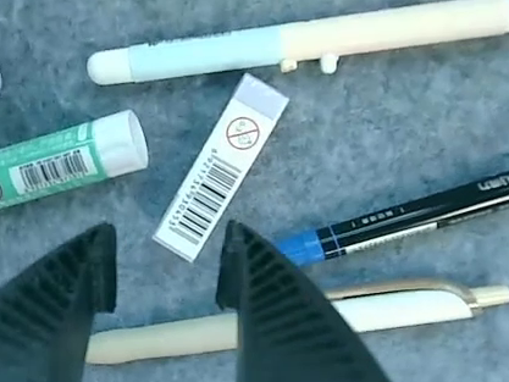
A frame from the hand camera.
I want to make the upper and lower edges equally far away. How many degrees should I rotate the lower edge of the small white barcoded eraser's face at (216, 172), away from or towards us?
turn it 8 deg towards us
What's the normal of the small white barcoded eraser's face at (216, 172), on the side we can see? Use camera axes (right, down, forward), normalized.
x=0.02, y=0.17, z=-0.99
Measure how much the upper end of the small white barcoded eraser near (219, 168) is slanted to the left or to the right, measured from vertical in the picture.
31 deg to the right
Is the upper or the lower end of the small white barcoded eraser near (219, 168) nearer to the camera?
the upper end
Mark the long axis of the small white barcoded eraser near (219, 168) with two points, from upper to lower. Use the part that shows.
(269, 86) and (169, 250)
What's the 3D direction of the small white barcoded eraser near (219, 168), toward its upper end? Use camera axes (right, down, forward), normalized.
x=0.52, y=-0.84, z=-0.14
